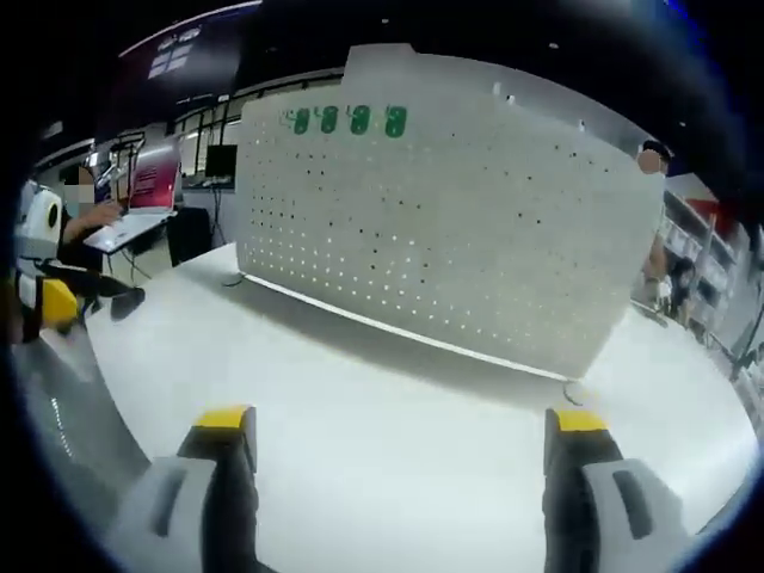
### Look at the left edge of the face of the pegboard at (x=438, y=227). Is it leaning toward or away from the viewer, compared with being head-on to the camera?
Away

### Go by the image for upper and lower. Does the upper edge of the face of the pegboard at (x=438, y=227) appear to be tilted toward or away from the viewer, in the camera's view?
Toward

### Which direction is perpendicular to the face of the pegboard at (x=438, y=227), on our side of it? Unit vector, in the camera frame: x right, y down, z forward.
x=-0.35, y=0.39, z=-0.85

